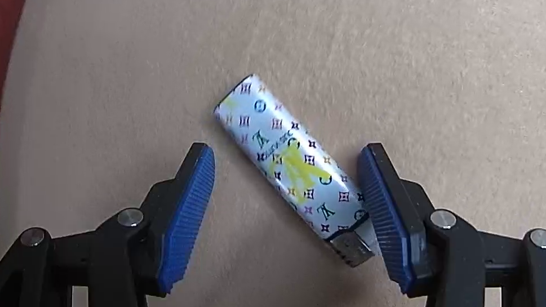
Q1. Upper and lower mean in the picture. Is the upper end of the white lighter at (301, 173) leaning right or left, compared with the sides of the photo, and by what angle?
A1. left by 40°

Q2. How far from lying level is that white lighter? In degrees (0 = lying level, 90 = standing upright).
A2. 2°

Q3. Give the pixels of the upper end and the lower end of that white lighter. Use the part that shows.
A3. (233, 87) and (373, 256)

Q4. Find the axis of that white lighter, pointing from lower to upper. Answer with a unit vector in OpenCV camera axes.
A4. (-0.62, -0.78, 0.07)

